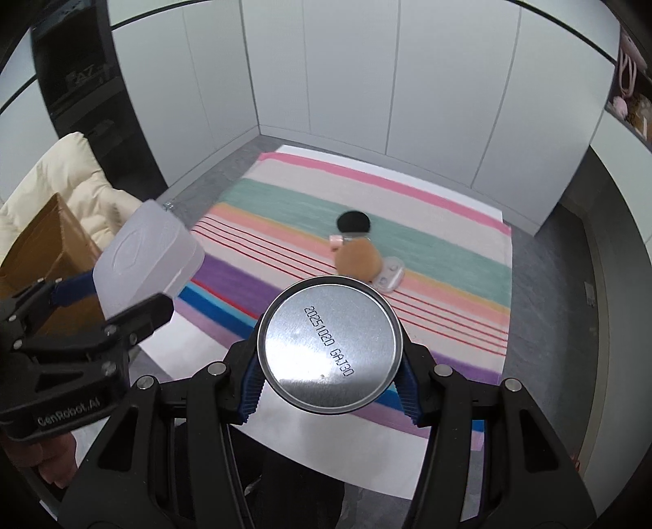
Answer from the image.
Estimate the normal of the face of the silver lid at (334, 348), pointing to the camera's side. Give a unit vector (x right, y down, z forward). [-0.04, -0.45, -0.89]
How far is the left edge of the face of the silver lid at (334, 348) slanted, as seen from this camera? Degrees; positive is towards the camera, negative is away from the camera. 0
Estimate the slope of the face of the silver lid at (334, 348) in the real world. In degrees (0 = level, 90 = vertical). 7 degrees
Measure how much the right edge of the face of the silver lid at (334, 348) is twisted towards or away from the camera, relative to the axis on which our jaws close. 2 degrees towards
